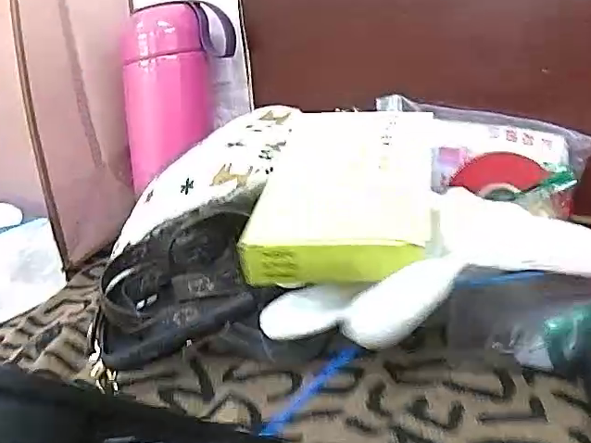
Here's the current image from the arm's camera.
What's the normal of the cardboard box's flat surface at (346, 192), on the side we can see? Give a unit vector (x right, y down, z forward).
x=-0.17, y=-0.82, z=-0.55
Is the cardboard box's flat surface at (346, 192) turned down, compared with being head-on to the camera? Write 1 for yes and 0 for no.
0
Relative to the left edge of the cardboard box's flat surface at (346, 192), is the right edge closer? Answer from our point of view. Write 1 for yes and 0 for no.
1
